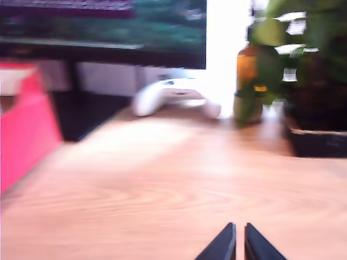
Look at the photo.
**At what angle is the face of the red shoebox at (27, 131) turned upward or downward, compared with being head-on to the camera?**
down by 9°

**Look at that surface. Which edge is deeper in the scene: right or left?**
right

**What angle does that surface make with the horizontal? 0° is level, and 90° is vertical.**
87°

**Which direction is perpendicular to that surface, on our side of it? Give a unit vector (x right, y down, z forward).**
[0.97, 0.11, -0.23]

